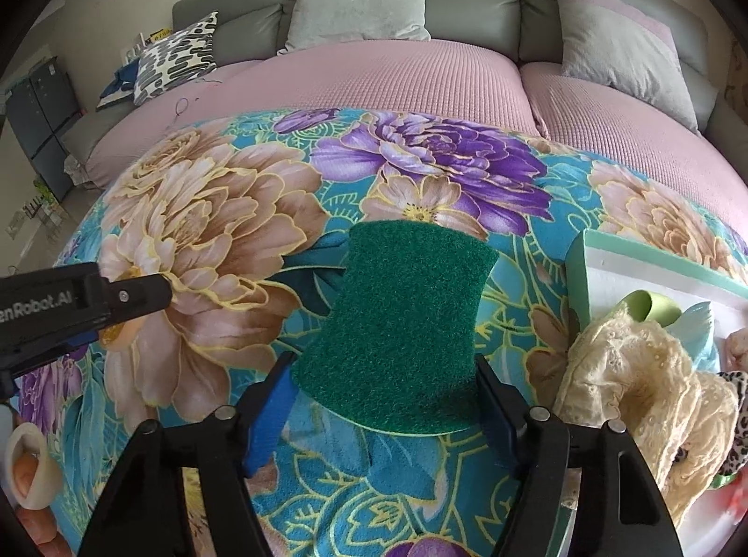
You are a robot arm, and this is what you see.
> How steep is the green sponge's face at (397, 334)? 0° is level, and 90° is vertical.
2 degrees
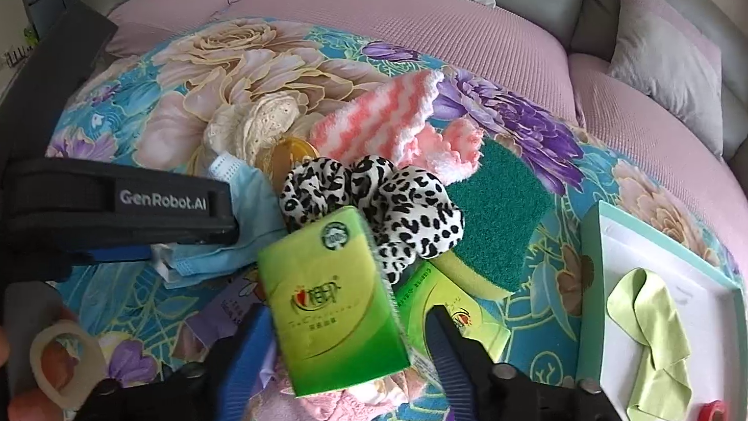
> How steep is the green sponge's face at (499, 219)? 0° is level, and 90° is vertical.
14 degrees
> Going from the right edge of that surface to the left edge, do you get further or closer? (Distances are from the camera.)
Closer
